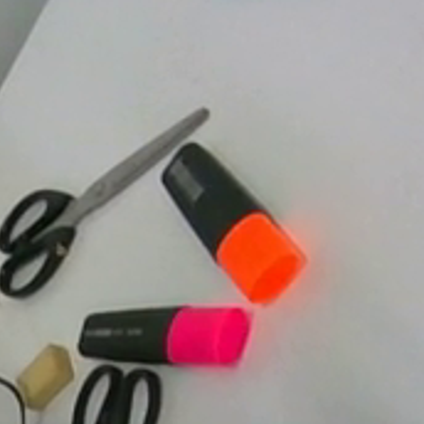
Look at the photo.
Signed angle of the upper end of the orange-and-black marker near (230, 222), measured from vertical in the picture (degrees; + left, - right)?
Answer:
39
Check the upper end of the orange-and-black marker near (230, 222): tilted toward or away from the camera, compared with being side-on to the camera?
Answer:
Away
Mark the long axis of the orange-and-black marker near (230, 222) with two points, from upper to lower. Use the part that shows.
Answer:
(174, 153) and (286, 291)
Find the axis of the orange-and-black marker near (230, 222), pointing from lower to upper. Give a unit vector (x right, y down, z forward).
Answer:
(-0.41, -0.52, 0.75)
